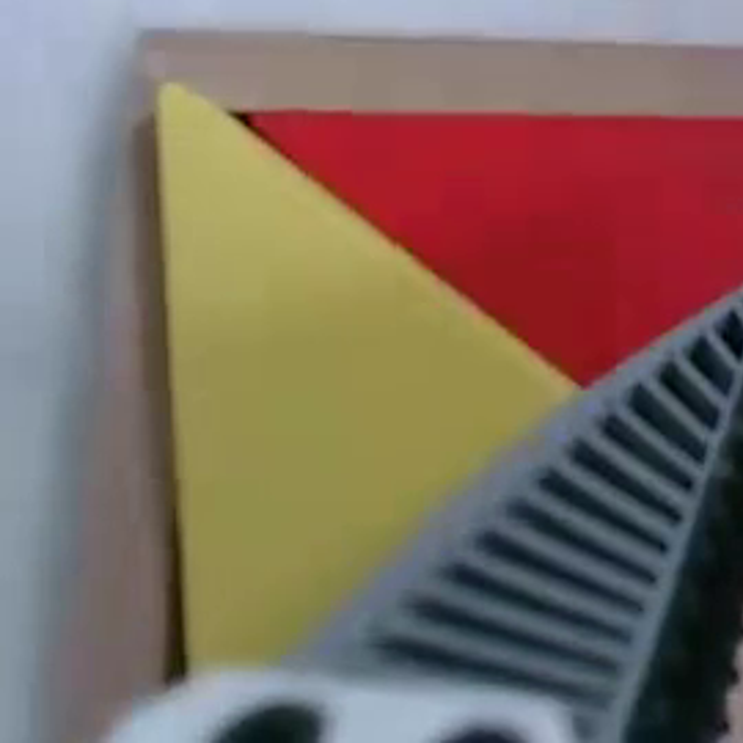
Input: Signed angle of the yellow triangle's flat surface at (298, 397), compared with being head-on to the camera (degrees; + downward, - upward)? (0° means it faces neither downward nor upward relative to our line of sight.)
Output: -2
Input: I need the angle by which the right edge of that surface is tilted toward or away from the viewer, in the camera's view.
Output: 12 degrees toward
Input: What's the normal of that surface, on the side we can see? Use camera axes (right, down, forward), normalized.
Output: x=-0.16, y=-0.06, z=-0.98
